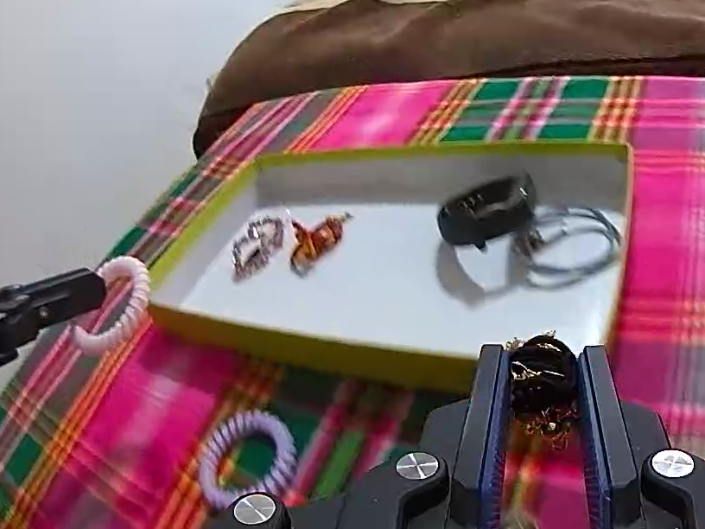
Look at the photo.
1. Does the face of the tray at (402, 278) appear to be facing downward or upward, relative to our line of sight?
up
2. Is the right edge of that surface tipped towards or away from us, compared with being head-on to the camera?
towards
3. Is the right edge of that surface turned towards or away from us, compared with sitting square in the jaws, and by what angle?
9 degrees towards
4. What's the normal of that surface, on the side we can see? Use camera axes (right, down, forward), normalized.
[-0.37, -0.71, -0.60]
